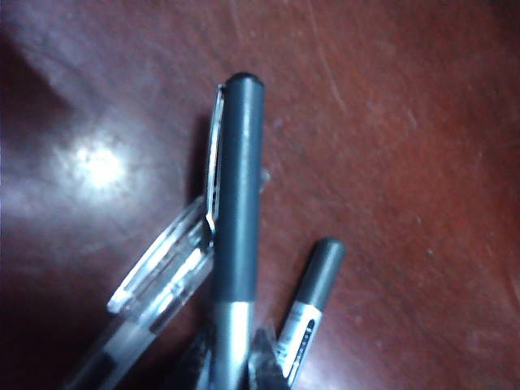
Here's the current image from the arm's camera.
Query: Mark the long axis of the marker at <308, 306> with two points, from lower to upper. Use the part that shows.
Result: <279, 381> and <334, 238>
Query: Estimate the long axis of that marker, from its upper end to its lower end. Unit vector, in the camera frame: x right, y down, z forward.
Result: [-0.42, 0.84, -0.35]
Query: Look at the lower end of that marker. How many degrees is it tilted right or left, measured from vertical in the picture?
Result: left by 21°
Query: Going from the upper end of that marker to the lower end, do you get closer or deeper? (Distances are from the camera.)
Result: closer
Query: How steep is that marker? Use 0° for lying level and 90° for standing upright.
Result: 1°
